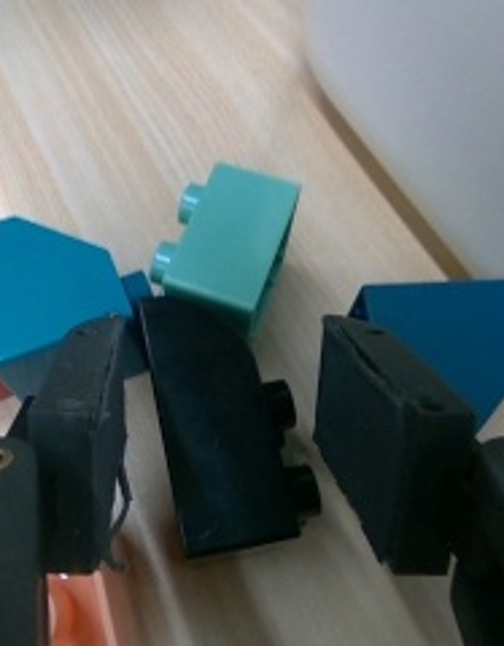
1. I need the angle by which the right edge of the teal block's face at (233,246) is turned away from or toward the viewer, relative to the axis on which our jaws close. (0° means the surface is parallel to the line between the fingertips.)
4° toward.
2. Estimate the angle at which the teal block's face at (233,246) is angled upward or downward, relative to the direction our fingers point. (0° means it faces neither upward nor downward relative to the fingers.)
44° up.
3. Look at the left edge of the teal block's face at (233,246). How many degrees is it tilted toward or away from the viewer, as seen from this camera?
3° toward.
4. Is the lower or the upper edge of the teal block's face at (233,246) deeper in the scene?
Upper.
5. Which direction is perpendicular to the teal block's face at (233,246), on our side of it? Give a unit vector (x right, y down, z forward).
(0.07, -0.43, -0.90)
